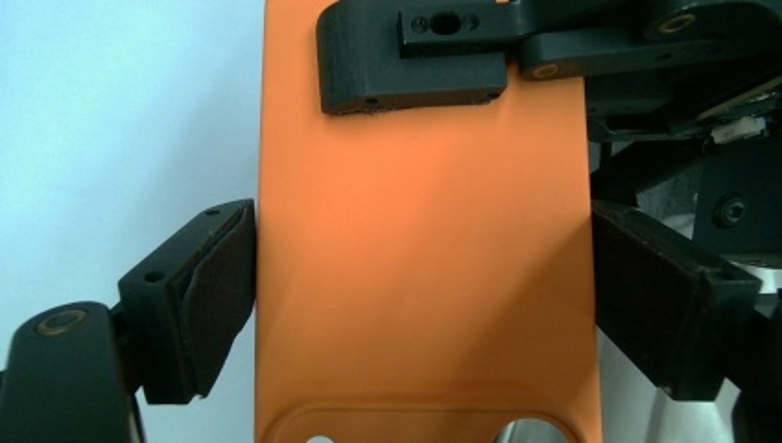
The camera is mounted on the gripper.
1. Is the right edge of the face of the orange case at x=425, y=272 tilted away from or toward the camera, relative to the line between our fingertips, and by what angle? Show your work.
Normal (right, down, forward): [-0.02, 0.03, -1.00]
Line between the fingertips: [1.00, 0.00, 0.00]
Result: 1 degree toward.
